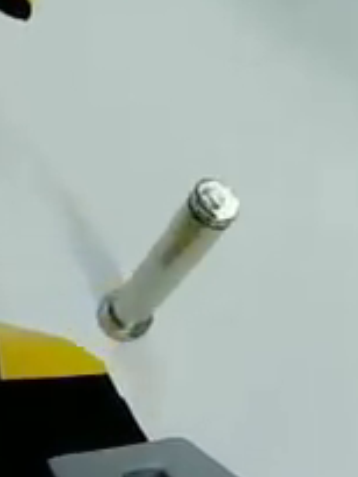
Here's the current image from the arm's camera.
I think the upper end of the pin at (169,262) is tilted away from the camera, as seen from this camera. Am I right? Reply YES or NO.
NO
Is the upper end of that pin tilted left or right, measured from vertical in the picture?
right
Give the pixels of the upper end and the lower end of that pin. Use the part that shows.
(227,187) and (106,332)
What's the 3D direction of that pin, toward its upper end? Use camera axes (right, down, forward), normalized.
(0.42, -0.53, -0.73)
